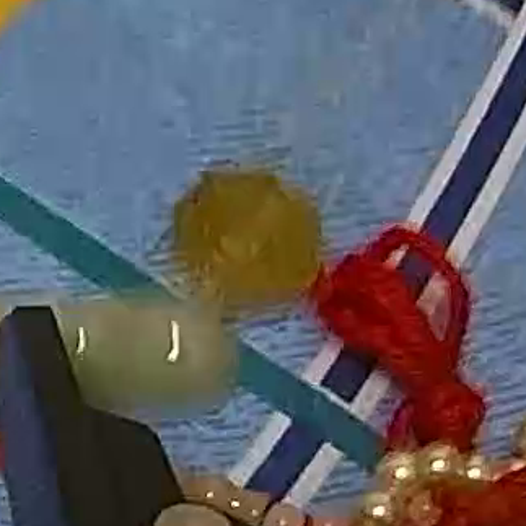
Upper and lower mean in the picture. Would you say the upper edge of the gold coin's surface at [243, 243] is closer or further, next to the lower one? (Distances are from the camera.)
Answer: Further.
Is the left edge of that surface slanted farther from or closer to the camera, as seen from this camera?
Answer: Closer.
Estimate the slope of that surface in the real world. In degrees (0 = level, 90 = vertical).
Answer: 1 degree.
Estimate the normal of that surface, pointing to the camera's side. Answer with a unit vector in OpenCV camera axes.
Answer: (0.19, -0.36, -0.91)
